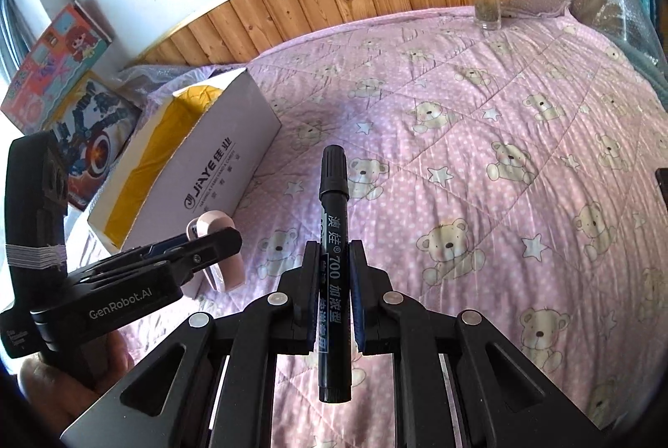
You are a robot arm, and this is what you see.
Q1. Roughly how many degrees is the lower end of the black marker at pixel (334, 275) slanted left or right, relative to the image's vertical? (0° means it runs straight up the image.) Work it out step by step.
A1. Ends: lower (334, 403); upper (335, 145)
Result: 0°

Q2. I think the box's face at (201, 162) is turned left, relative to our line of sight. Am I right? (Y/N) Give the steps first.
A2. Normal (right, down, forward): [0.89, 0.16, -0.42]
Result: N

